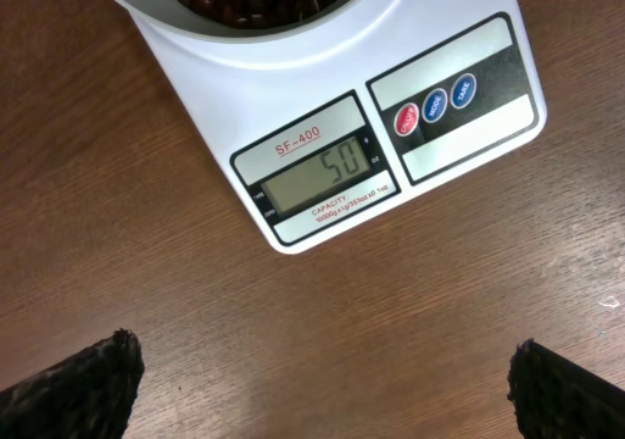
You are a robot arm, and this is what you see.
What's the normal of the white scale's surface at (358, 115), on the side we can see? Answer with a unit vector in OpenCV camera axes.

x=-0.02, y=0.36, z=-0.93

